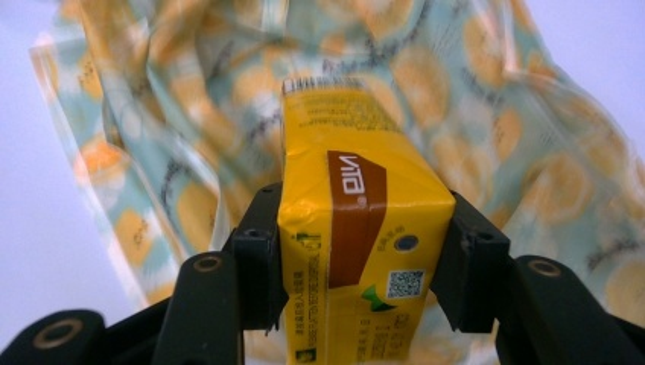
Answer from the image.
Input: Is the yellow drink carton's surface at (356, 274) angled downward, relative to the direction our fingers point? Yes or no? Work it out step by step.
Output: Normal (right, down, forward): (0.10, 0.46, -0.88)
Fingers: (-0.01, -0.29, 0.96)
Result: Yes.
